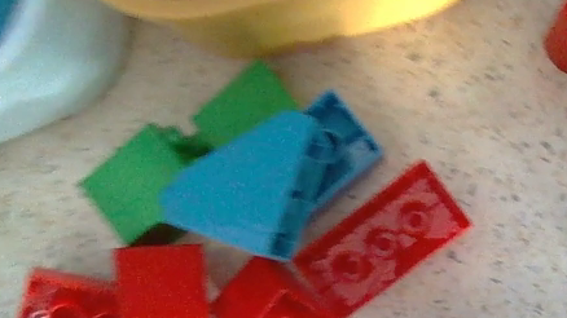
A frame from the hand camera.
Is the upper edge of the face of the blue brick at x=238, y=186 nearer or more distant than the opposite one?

more distant

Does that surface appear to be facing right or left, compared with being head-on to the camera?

left

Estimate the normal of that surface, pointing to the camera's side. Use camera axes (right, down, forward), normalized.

[-0.26, -0.23, -0.94]

